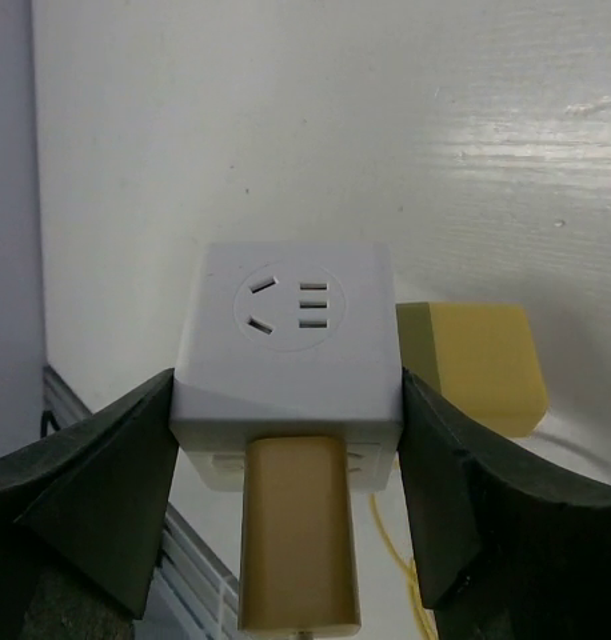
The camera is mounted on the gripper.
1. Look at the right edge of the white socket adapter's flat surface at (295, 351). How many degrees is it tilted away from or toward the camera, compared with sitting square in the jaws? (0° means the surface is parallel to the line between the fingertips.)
away from the camera by 2 deg
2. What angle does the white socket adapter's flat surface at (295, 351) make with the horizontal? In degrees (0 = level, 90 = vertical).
63 deg
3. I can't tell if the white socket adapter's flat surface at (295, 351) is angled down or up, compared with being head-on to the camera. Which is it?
up
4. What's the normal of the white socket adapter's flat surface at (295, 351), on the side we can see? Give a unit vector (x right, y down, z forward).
[0.02, -0.57, -0.82]
